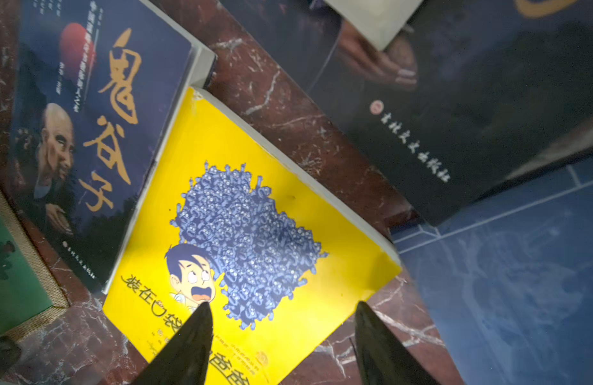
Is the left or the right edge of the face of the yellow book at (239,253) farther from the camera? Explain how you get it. Normal (right, down, forward): (-0.27, 0.22, -0.94)
Result: left
